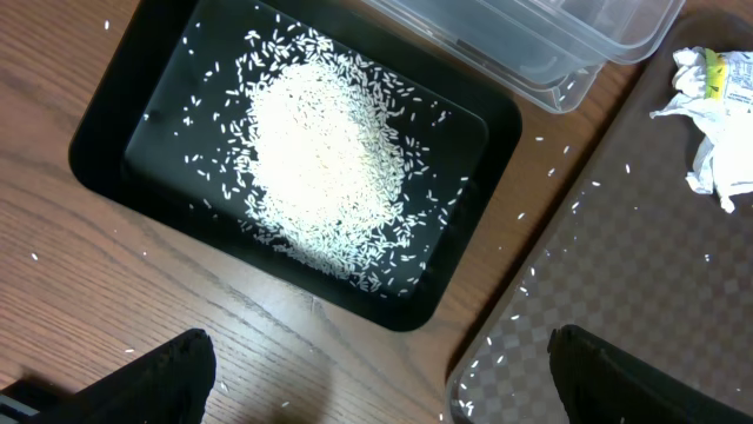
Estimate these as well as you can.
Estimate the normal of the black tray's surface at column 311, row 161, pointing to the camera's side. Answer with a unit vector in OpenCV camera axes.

[0.06, 0.03, -1.00]

